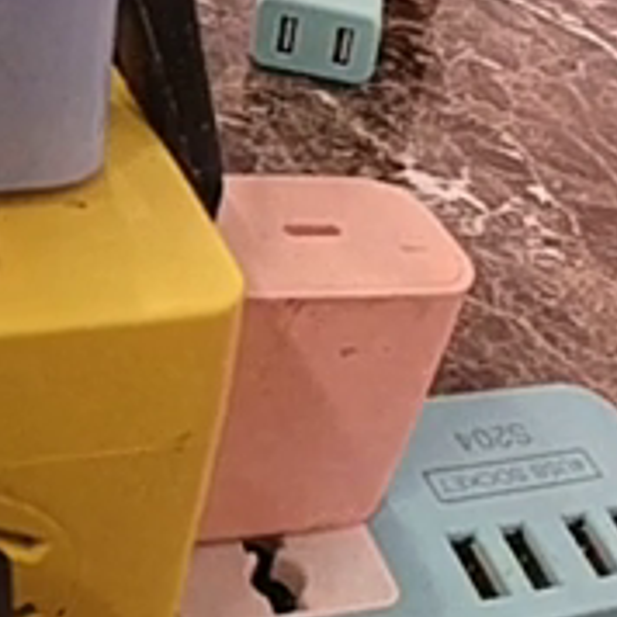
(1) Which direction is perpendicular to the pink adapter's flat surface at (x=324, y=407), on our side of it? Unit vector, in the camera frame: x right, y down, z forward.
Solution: x=0.37, y=0.57, z=-0.73
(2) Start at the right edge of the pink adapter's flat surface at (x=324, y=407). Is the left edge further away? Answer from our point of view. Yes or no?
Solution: No.
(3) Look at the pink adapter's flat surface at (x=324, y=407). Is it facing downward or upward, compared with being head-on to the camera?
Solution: Downward.
